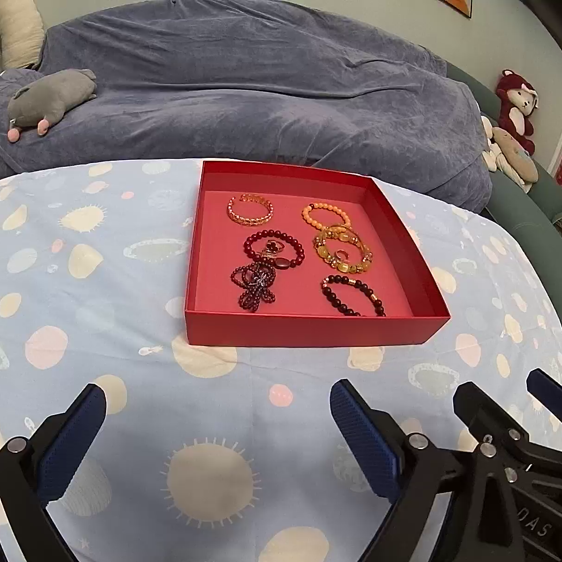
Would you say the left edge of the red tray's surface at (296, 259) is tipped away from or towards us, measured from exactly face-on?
Towards.
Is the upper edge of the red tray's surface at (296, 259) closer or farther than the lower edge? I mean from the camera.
Farther.
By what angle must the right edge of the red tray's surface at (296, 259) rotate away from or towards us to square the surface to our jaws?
0°.
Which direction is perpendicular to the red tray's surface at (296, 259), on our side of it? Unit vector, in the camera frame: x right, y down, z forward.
[0.19, -0.64, -0.75]
